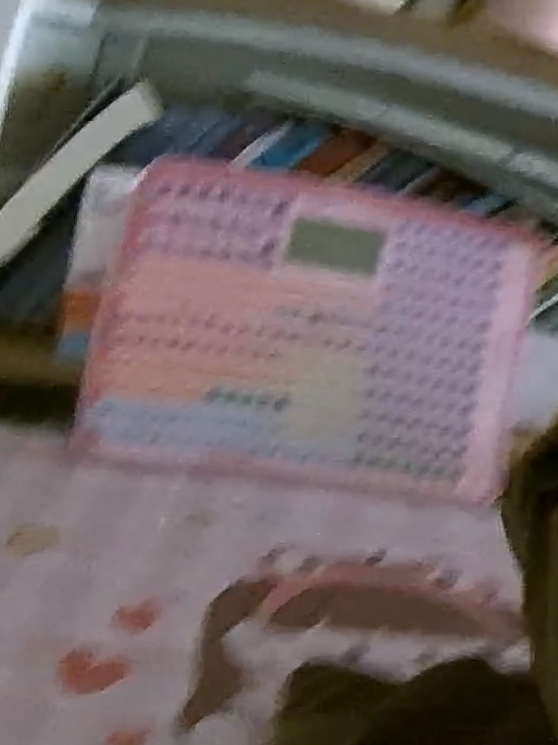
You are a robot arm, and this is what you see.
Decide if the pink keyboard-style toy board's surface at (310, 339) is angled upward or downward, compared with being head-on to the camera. up
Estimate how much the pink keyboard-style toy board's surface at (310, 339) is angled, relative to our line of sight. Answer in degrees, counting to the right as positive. 6
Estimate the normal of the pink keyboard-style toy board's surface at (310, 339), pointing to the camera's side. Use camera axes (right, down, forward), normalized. [0.06, -0.18, -0.98]
